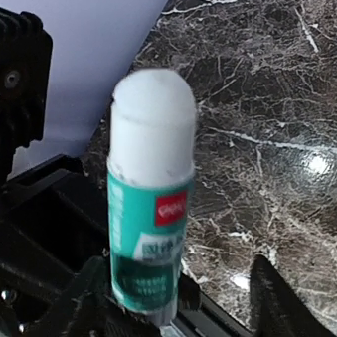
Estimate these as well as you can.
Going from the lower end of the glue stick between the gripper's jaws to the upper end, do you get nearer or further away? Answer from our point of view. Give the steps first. Ends: upper (x=158, y=68); lower (x=141, y=325)
Axis, lower to upper (right, down, forward): x=0.08, y=-0.89, z=-0.45
Result: nearer
